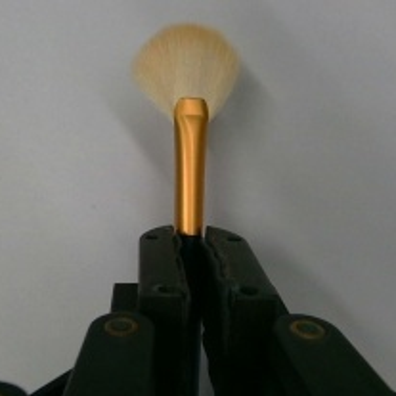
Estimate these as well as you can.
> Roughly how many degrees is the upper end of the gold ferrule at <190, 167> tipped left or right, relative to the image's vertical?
Right by 1°.
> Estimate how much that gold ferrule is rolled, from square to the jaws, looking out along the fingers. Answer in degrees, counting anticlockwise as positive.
0
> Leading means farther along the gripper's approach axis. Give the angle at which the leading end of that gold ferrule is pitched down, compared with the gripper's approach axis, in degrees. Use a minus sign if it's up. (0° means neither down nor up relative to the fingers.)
-75
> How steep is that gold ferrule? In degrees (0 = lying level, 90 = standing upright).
10°.
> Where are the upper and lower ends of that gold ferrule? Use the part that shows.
<191, 98> and <189, 234>
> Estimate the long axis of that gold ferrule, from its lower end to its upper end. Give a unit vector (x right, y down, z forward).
(0.01, -1.00, 0.04)
